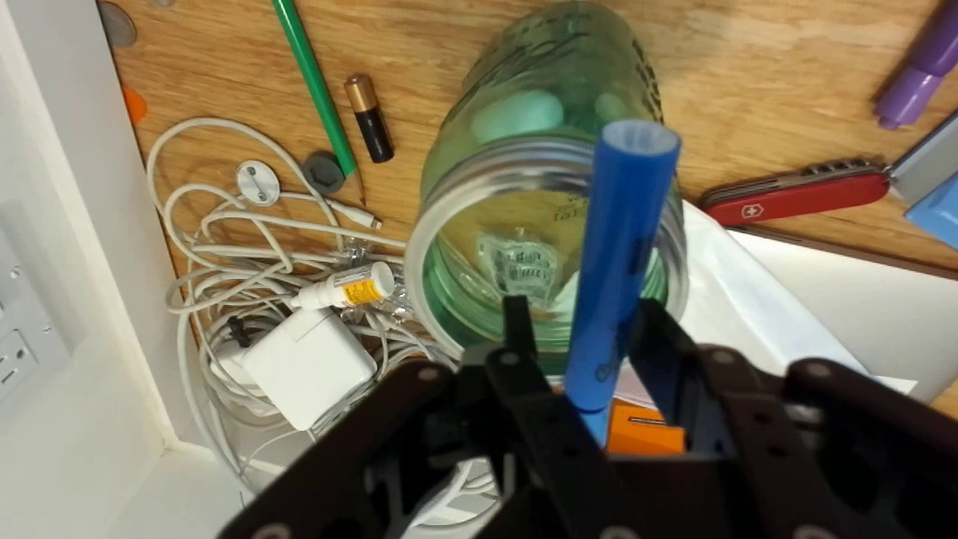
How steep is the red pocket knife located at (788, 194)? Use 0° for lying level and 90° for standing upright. 2°
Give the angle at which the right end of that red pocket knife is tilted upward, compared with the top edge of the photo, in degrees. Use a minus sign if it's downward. 11
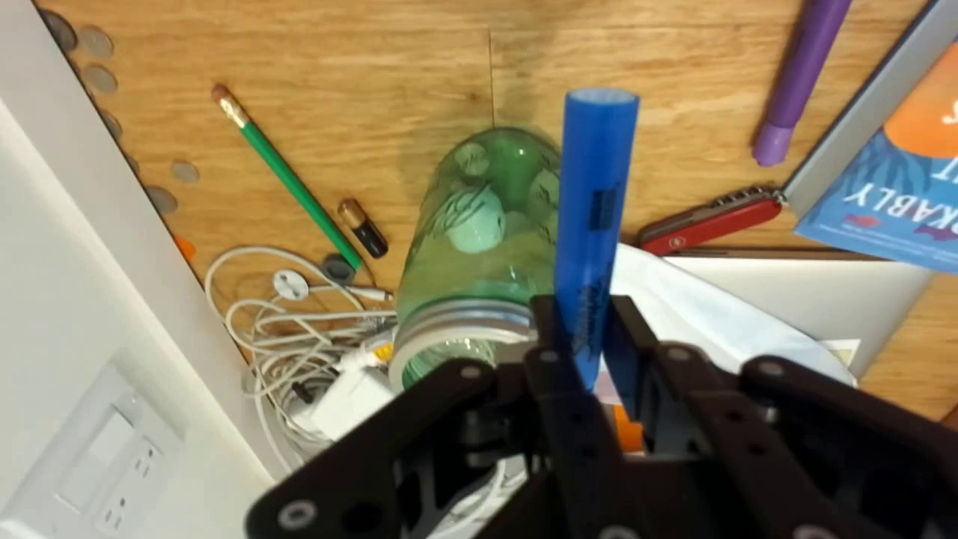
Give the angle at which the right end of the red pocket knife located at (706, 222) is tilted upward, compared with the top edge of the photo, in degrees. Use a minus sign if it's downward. 20
